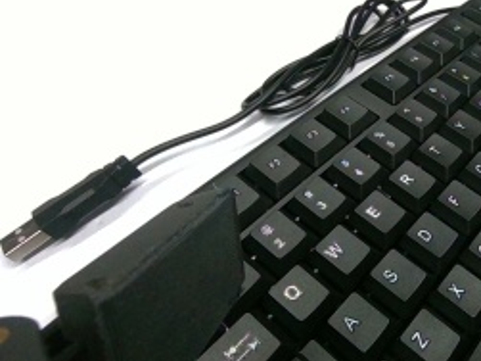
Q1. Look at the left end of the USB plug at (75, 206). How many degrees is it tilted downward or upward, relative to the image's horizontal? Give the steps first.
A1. Ends: left (5, 255); right (134, 165)
Result: 35° down

